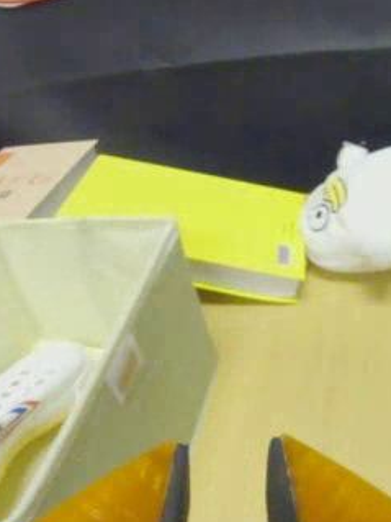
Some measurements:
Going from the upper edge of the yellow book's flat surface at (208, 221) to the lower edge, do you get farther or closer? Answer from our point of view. closer
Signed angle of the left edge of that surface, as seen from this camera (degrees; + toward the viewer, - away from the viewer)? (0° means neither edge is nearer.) 9
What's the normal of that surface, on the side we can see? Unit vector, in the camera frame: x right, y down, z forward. [0.09, -0.67, -0.74]
